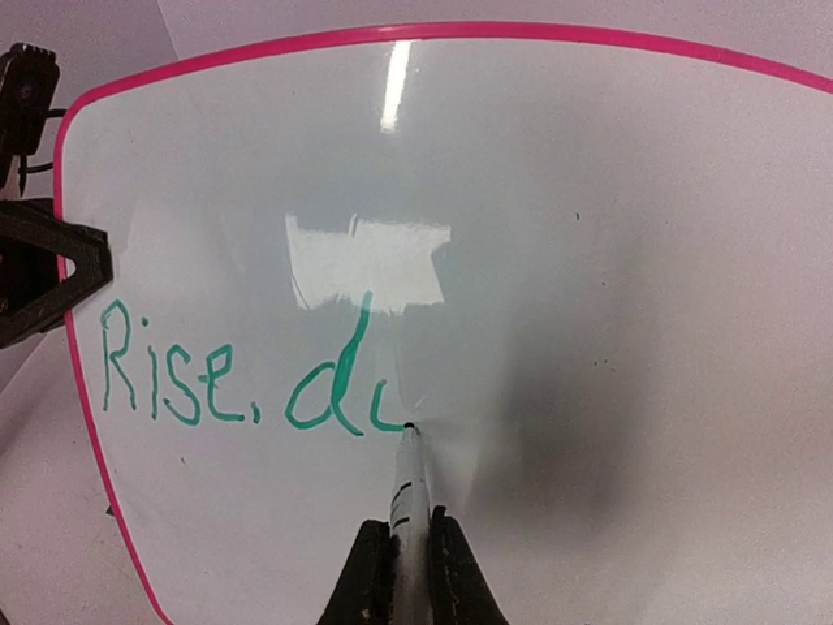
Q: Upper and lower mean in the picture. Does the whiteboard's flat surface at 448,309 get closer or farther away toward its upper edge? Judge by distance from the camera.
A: closer
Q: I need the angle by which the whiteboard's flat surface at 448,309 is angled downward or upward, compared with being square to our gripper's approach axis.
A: upward by 14°
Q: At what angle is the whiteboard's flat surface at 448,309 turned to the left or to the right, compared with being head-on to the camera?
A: to the left by 4°
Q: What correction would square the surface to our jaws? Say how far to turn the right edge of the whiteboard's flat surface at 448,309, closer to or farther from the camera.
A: turn it farther from the camera by 10°
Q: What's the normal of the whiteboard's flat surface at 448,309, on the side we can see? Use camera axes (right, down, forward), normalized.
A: x=-0.14, y=0.21, z=-0.97
